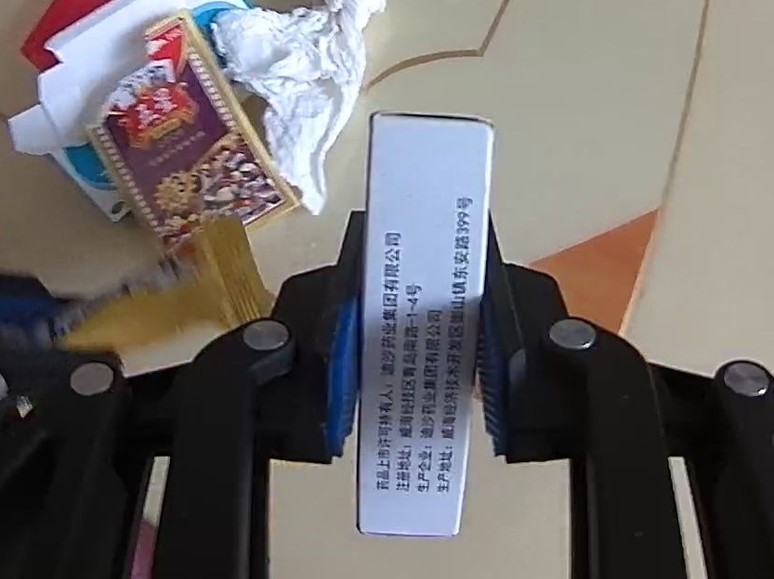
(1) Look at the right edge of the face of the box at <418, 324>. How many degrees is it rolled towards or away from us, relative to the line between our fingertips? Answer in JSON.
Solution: {"direction": "none", "degrees": 0}
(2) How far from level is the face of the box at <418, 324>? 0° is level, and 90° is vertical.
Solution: 27°
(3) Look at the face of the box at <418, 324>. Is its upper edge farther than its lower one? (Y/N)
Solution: N
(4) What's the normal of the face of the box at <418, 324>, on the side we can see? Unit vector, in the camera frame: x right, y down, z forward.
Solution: (-0.04, 0.27, -0.96)
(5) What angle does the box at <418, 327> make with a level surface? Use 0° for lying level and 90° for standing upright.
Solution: 26°
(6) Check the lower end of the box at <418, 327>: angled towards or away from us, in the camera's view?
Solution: away
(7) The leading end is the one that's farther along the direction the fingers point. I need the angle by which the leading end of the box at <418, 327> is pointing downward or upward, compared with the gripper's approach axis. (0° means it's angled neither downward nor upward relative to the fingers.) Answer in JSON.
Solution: {"direction": "up", "degrees": 71}
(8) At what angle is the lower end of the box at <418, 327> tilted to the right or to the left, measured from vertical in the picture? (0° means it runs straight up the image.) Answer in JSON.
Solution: {"direction": "left", "degrees": 2}
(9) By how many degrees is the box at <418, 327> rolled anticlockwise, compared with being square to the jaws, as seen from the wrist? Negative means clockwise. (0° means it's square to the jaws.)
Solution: -2
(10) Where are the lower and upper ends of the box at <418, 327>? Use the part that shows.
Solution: <410, 536> and <426, 115>
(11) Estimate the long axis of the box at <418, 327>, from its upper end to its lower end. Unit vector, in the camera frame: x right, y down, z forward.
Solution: (-0.03, 0.96, 0.28)
